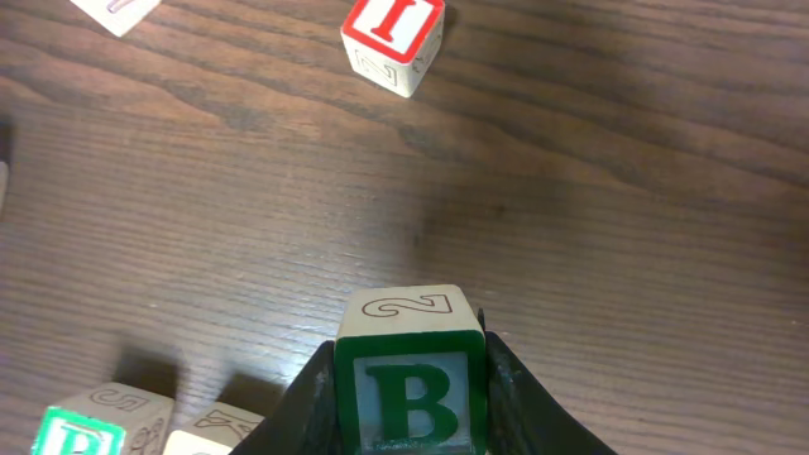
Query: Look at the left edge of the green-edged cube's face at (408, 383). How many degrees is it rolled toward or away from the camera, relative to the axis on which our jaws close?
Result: Toward by 3°.
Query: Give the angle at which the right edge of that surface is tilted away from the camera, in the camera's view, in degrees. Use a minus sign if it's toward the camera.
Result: 4
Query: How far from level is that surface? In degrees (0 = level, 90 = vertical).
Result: 8°.
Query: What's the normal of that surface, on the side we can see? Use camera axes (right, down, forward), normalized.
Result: x=0.06, y=0.03, z=-1.00
